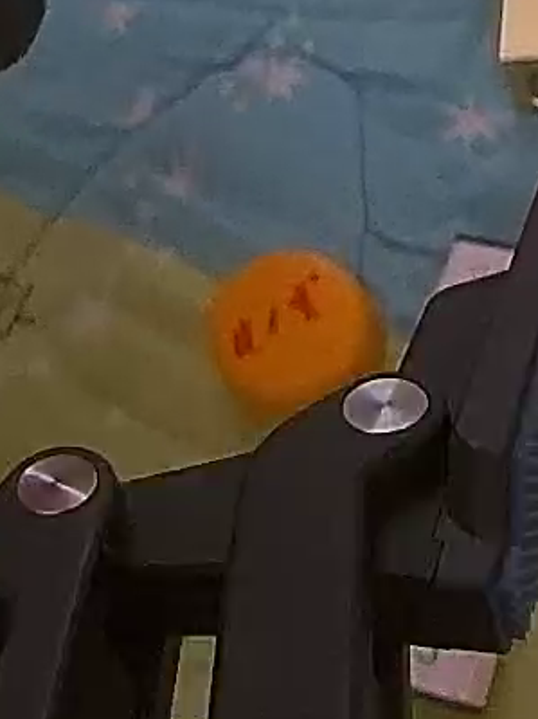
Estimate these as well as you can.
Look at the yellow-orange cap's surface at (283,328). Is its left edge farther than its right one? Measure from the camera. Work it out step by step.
Normal (right, down, forward): (-0.38, -0.33, -0.87)
Result: yes
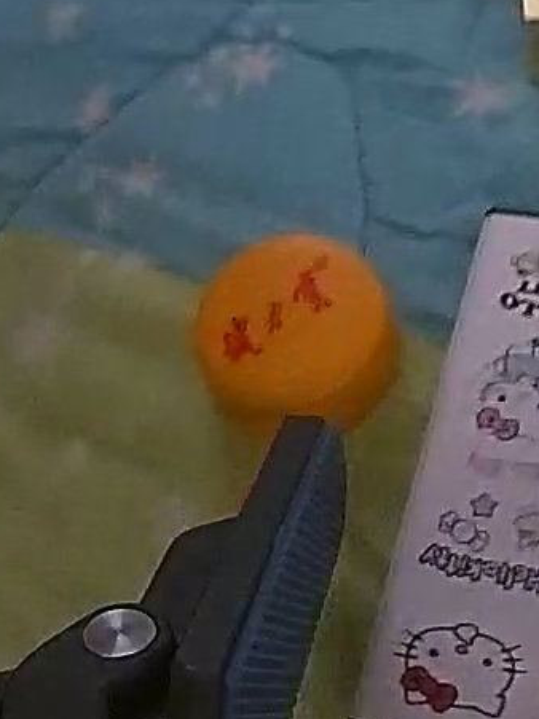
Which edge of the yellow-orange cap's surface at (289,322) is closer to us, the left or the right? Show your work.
Normal (right, down, forward): (-0.26, -0.37, -0.89)
Result: right
